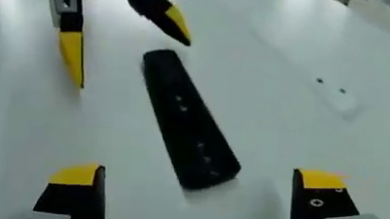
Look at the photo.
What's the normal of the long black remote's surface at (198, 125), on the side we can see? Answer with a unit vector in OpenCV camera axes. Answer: [-0.04, -0.63, -0.78]
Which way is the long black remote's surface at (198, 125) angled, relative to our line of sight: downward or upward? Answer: up
